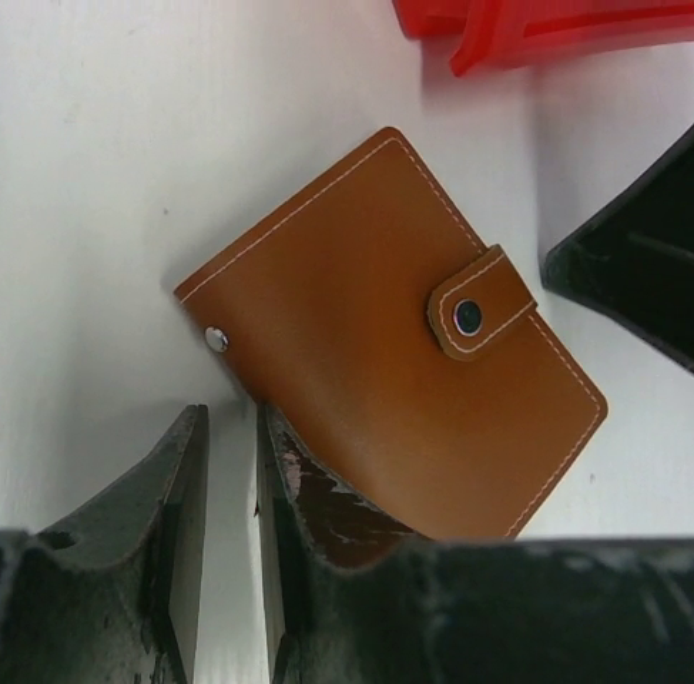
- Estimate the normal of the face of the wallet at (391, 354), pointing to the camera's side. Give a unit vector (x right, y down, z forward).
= [0.40, -0.10, -0.91]
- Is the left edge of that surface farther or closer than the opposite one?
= closer
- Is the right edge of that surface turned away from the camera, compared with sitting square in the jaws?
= yes
